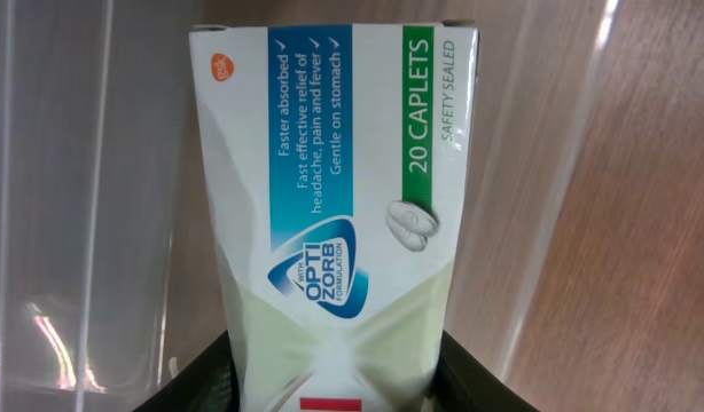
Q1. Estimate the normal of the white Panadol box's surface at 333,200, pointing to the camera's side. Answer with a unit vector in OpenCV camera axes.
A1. [-0.03, 0.12, -0.99]

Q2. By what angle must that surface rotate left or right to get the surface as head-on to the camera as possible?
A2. Turn it right by 4°

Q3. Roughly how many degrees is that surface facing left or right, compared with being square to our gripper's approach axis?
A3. Left by 4°

